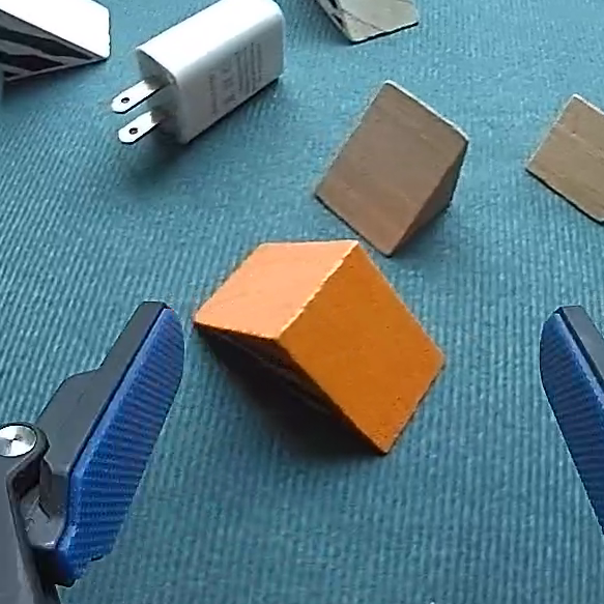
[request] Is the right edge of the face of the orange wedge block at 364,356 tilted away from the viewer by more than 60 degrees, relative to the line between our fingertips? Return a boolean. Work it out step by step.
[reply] Normal (right, down, forward): (0.57, 0.06, -0.82)
Line between the fingertips: (1.00, 0.01, -0.07)
Result: False
